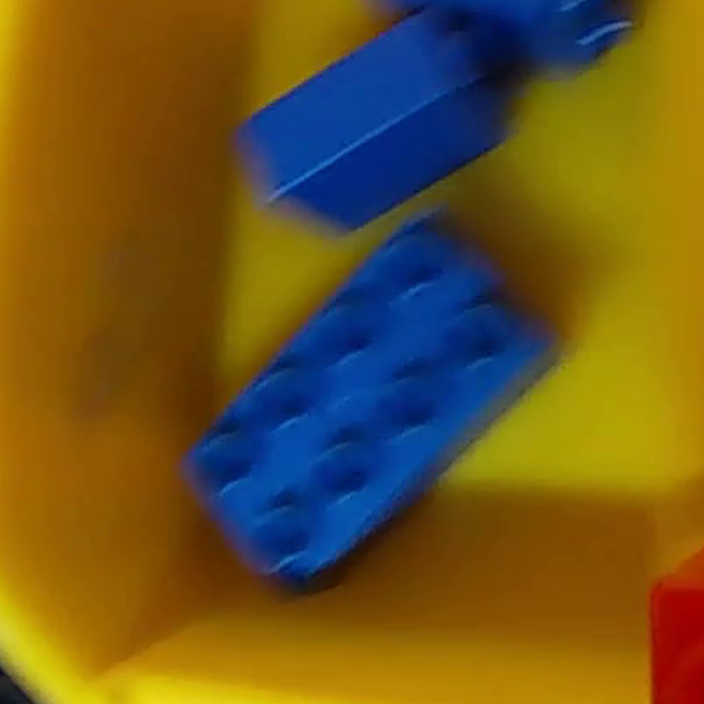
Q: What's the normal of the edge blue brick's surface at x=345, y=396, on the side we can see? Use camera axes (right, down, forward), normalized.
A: [-0.36, -0.08, -0.93]
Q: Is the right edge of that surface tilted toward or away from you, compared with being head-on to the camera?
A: Toward me.
